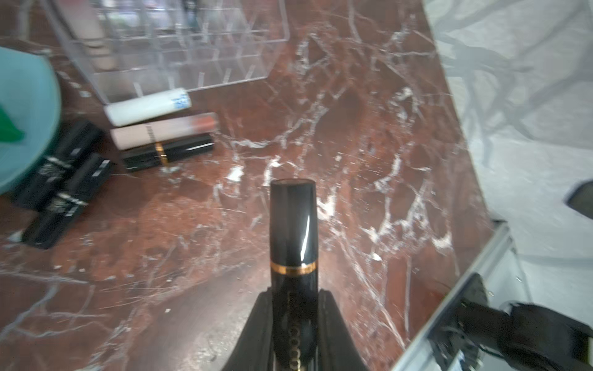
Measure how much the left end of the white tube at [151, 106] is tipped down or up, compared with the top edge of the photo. 16 degrees down
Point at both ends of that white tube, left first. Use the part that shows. [108, 118] and [188, 95]
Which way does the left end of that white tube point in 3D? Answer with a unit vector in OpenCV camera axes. [-0.78, 0.44, -0.44]
